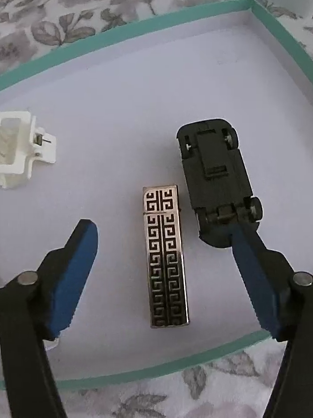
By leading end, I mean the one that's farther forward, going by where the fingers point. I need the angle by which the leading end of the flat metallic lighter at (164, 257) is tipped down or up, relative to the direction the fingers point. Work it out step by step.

Ends: upper (159, 185); lower (170, 327)
Axis, lower to upper (right, down, forward): [-0.06, -0.97, 0.23]
Fingers: [0.02, -0.45, 0.89]
Result: 50 degrees up.

